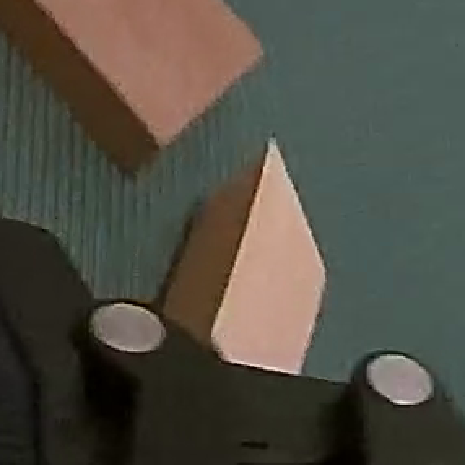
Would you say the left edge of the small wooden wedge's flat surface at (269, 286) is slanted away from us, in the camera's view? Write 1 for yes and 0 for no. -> 0
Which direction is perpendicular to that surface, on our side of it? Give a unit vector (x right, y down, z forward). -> [0.91, 0.04, -0.40]
